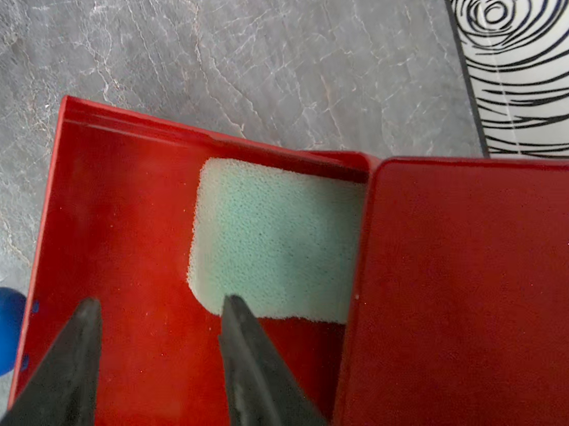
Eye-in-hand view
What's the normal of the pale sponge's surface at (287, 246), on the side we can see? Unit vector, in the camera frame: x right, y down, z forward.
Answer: x=0.50, y=0.17, z=-0.85
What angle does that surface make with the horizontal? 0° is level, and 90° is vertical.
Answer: 4°
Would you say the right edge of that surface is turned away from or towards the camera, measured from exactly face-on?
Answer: Away
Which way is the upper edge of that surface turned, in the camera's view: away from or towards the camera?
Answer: Towards
